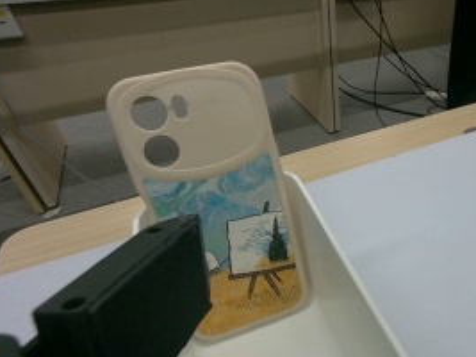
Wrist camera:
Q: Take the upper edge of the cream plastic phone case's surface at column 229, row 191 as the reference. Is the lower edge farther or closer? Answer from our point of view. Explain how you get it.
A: Normal (right, down, forward): (0.09, 0.22, -0.97)
Result: farther
